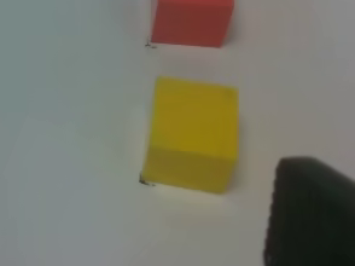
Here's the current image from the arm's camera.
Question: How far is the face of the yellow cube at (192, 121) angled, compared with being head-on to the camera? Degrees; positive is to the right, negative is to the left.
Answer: 10

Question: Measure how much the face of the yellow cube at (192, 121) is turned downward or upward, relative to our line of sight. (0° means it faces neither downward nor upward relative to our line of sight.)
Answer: 31 degrees up

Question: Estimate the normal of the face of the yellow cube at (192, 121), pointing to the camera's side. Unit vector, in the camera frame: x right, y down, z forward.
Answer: (0.14, -0.50, -0.85)

